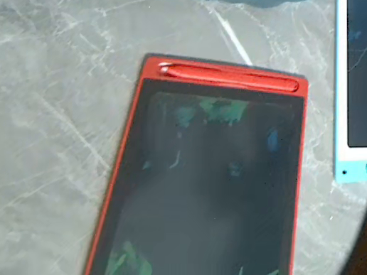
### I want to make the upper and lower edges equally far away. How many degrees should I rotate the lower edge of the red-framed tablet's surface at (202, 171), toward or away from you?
turn it away from me by 5 degrees

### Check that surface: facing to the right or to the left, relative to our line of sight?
right

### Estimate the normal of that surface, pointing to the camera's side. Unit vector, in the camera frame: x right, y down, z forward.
x=0.32, y=-0.12, z=-0.94

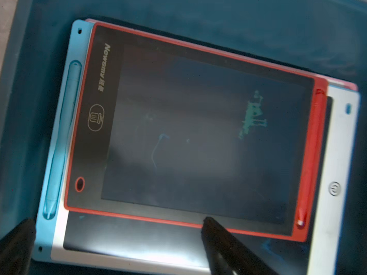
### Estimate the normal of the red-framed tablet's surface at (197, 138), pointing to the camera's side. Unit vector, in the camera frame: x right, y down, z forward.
x=0.44, y=0.04, z=-0.90

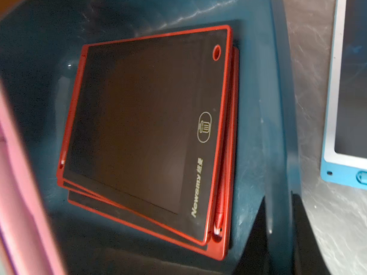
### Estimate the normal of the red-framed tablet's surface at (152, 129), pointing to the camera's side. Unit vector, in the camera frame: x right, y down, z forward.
x=-0.73, y=-0.01, z=-0.69

